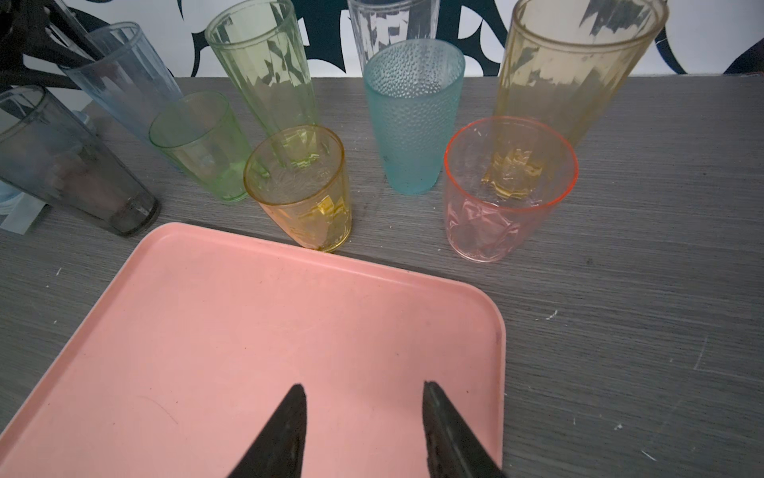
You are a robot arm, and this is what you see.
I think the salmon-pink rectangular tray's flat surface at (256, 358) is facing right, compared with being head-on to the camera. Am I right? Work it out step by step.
Normal (right, down, forward): (-0.10, -0.51, -0.85)
Result: No
